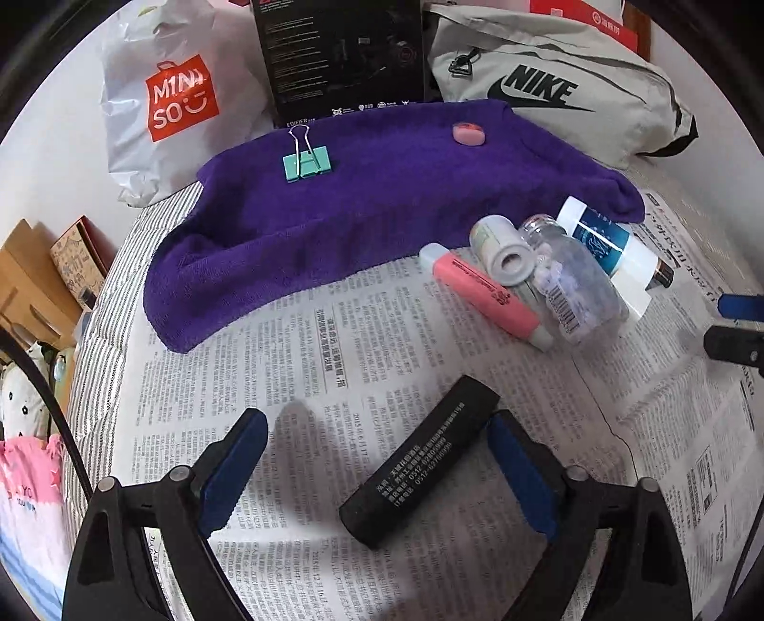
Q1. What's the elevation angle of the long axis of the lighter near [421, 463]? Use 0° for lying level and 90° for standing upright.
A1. 1°

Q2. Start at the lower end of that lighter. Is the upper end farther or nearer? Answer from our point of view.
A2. farther

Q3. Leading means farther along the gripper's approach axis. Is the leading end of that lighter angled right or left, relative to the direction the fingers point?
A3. right

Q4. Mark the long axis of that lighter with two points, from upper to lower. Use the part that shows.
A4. [483, 383] and [353, 536]

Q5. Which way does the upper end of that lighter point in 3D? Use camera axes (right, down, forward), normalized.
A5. [0.66, -0.62, 0.43]

